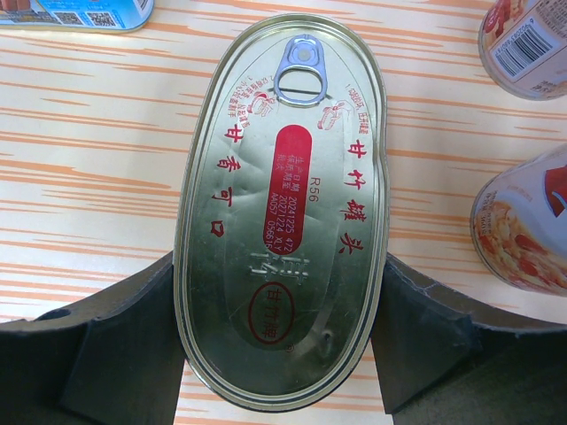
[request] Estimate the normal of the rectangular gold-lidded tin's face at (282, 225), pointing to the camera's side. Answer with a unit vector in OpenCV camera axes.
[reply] (0.01, -0.19, -0.98)
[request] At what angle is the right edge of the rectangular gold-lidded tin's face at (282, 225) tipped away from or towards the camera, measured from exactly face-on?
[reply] 0°
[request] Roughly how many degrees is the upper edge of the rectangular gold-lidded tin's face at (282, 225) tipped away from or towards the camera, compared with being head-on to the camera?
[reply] Away by 9°
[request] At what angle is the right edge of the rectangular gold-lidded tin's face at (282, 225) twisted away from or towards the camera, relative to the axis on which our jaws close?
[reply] 0°
